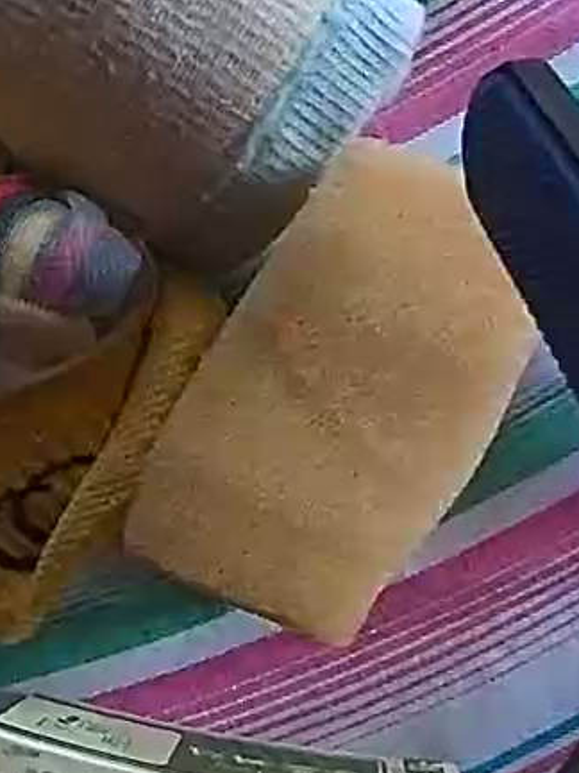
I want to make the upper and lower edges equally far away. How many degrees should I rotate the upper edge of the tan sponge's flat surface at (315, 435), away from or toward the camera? Turn it 1 deg toward the camera
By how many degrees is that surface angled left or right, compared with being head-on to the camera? 5 deg left
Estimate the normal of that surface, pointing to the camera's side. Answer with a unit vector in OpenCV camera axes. x=-0.12, y=-0.06, z=-0.99
